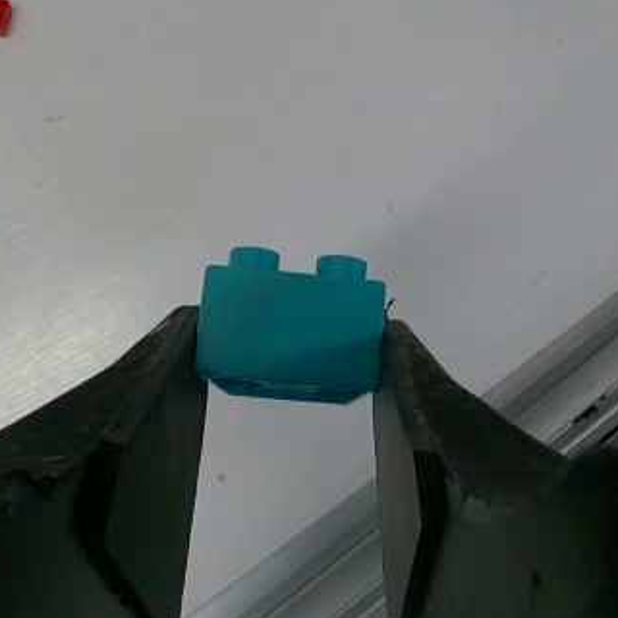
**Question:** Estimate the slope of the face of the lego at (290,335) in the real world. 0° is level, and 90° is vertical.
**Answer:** 11°

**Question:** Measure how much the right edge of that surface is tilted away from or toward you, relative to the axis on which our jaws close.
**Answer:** away by 2°

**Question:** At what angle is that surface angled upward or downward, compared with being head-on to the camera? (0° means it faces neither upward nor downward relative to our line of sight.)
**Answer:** up by 2°

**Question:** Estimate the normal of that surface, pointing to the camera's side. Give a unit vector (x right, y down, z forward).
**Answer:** x=0.01, y=-0.07, z=-1.00

